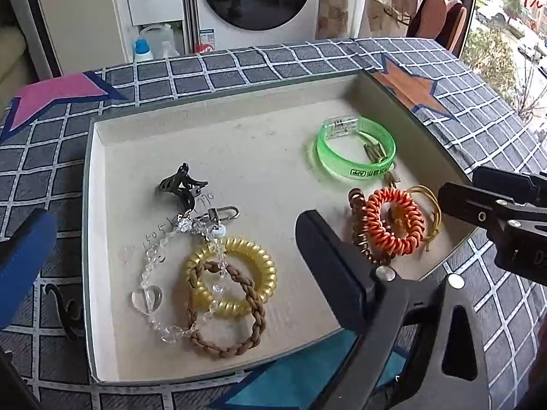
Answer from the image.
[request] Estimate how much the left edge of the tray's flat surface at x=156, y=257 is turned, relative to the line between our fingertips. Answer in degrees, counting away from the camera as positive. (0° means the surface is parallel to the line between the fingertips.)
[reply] 8
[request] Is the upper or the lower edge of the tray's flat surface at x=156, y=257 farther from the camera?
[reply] The upper edge
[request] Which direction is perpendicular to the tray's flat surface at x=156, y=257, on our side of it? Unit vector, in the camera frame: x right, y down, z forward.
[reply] x=0.14, y=-0.55, z=-0.83
